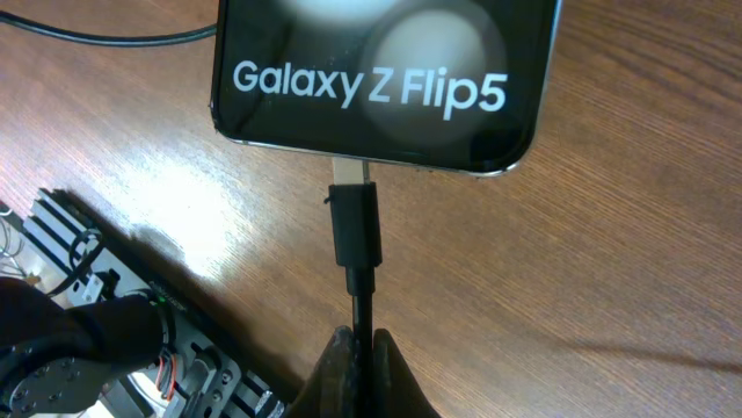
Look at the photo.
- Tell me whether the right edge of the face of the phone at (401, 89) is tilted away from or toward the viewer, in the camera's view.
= Toward
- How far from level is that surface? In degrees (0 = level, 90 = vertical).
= 7°
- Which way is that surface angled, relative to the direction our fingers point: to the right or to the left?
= Left
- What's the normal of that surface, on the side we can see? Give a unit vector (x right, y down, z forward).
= (-0.26, 0.09, -0.96)
